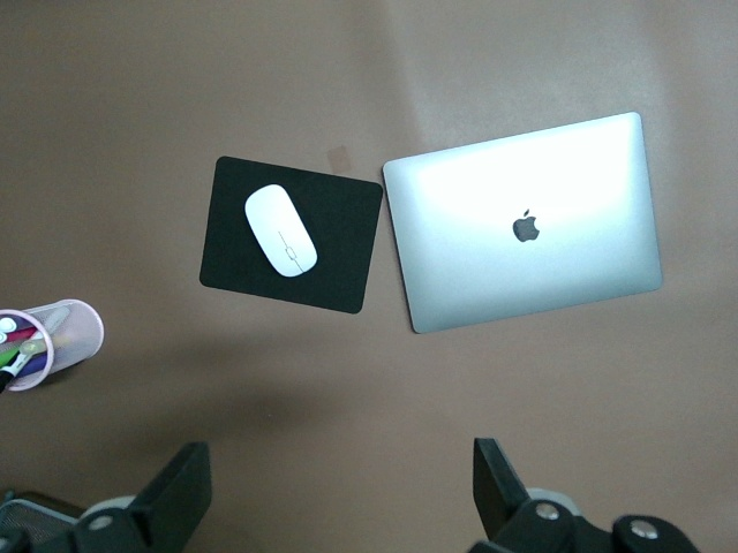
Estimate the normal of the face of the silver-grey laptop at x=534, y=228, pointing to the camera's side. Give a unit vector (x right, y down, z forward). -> x=-0.04, y=0.09, z=-0.99
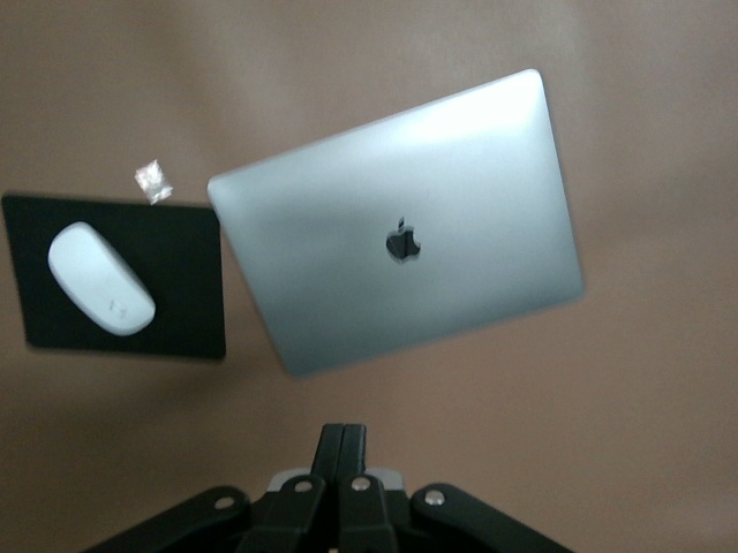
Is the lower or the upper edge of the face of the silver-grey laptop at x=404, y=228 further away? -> Lower
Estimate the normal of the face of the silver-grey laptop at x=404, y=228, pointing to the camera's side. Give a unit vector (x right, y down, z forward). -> x=-0.03, y=0.29, z=-0.96
